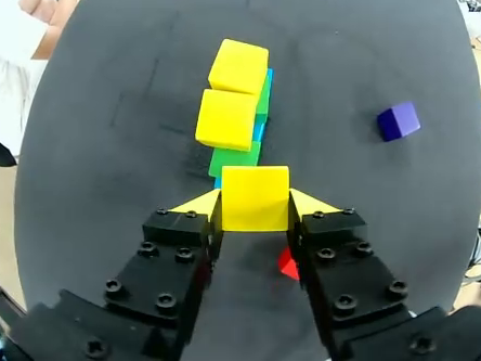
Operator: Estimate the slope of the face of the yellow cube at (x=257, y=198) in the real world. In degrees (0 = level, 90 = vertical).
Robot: 3°
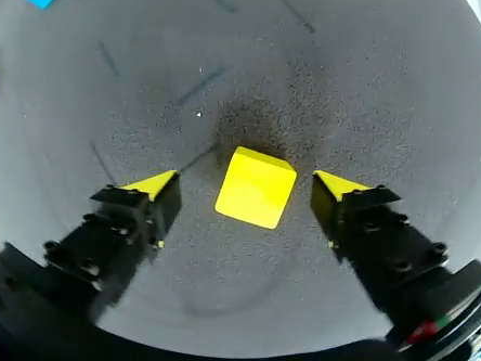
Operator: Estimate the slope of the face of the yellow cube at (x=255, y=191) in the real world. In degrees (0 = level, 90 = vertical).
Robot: 2°
